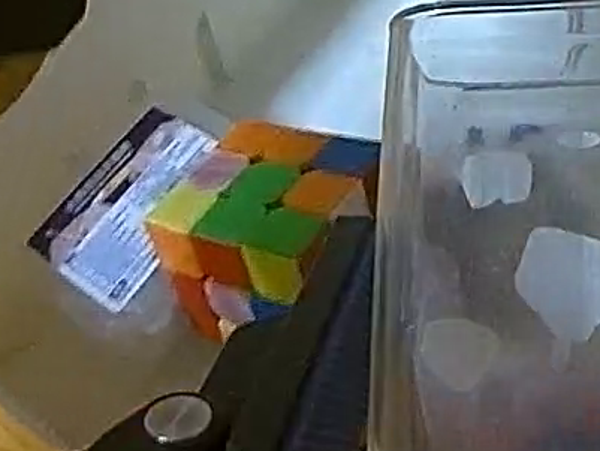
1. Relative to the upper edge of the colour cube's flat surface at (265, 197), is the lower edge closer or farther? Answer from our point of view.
closer
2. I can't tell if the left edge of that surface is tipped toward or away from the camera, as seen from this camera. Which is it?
away
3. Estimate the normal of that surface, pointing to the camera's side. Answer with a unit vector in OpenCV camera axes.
[-0.24, -0.75, -0.62]
